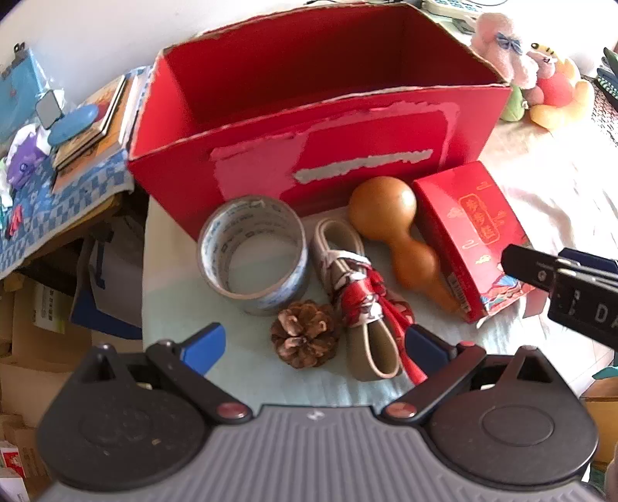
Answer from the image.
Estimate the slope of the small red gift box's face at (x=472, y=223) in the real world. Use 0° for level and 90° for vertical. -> 1 degree.
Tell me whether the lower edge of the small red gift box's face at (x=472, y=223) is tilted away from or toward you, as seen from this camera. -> Toward me.
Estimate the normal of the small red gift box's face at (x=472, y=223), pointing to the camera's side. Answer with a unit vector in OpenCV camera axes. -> (-0.10, -0.37, -0.92)
